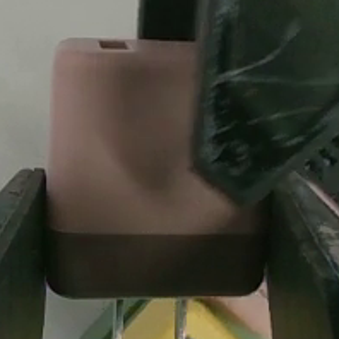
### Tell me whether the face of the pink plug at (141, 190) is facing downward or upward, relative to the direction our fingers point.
Up

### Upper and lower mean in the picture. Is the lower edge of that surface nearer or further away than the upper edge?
Further away

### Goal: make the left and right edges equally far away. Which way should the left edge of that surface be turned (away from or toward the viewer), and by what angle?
Turn it 4 degrees away from the viewer

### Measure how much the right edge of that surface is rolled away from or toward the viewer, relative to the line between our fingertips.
5 degrees away

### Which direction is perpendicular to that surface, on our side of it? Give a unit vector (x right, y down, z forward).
[0.09, 0.27, -0.96]

